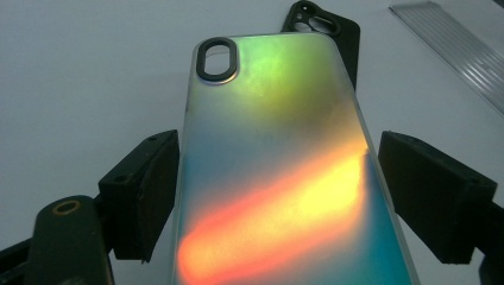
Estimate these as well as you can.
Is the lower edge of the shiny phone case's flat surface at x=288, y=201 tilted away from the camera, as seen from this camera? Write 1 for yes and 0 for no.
0
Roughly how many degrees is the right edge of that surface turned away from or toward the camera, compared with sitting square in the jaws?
Away by 1°
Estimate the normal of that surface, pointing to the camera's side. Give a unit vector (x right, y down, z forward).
(0.02, -0.39, -0.92)
